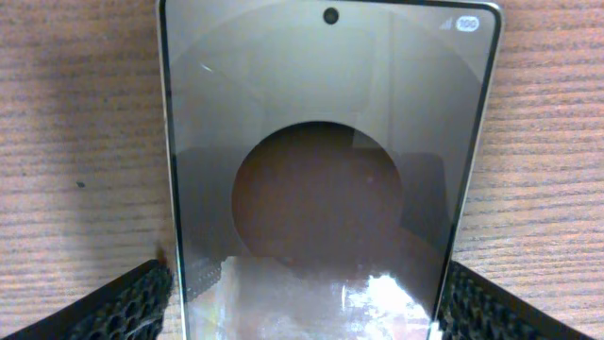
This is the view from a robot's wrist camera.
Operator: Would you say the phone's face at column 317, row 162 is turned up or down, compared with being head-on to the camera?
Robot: down
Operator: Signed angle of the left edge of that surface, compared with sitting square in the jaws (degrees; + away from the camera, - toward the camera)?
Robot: -3
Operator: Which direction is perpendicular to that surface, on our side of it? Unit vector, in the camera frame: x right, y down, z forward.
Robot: (0.04, 0.29, -0.96)
